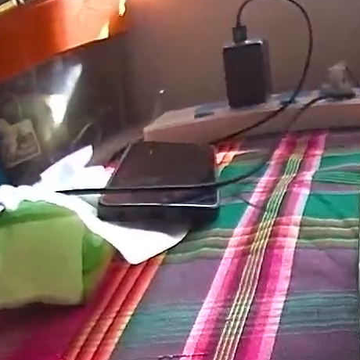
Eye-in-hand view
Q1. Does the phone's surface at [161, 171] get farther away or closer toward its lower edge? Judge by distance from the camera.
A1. closer

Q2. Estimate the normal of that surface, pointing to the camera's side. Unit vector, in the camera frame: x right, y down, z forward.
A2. [0.10, -0.95, -0.31]

